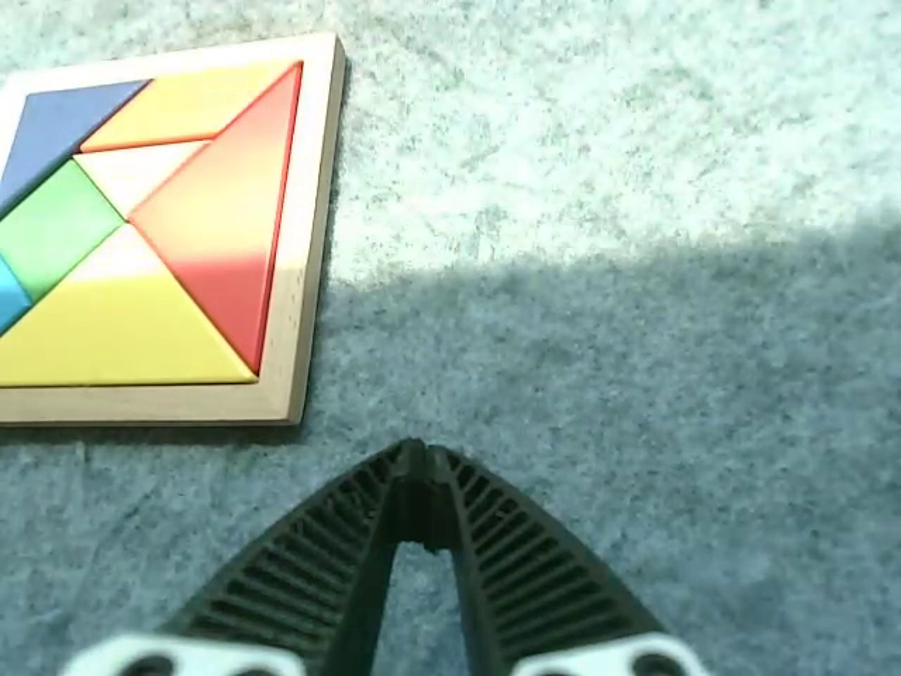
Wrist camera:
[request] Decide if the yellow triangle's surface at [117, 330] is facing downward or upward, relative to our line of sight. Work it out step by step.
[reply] Normal (right, down, forward): (-0.22, -0.30, -0.93)
Result: Up
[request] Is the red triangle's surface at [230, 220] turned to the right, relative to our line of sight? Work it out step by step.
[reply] Normal (right, down, forward): (-0.22, -0.31, -0.93)
Result: No
